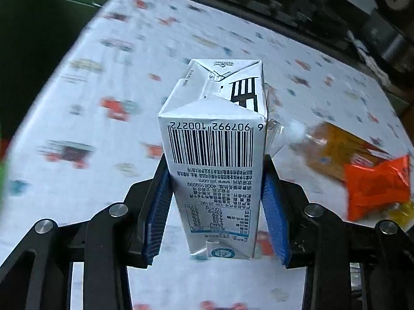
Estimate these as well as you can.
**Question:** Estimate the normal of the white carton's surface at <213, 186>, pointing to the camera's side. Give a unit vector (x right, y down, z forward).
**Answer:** (-0.17, 0.64, -0.75)

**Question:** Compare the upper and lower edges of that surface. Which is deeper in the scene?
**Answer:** Lower.

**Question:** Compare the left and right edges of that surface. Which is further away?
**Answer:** Left.

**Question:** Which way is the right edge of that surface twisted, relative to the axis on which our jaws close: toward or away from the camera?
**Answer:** Toward.

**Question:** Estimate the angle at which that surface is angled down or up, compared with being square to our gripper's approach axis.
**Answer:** 12 deg down.

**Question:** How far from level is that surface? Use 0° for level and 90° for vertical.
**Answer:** 80 deg.

